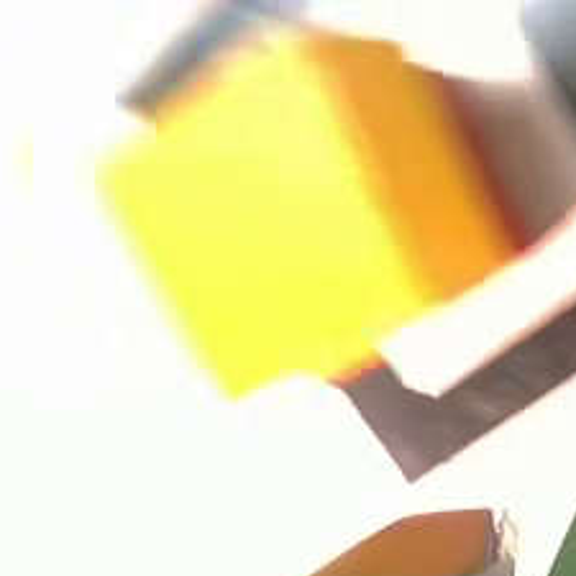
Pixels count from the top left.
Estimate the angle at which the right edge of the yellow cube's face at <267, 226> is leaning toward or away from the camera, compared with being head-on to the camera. toward the camera by 28°
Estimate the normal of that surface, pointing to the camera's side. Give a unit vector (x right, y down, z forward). x=-0.45, y=0.19, z=-0.87
